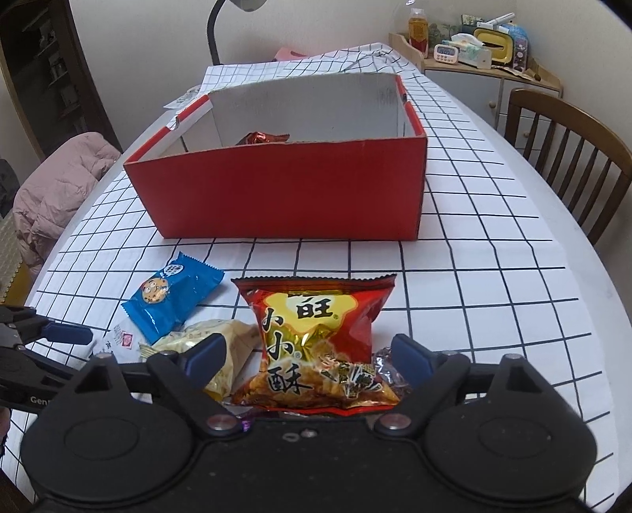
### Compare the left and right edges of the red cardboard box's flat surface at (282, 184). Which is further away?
left

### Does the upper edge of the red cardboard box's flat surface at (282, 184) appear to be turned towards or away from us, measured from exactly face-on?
towards

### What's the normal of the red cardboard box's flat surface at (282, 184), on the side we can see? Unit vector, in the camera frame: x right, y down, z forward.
x=-0.14, y=0.80, z=-0.59

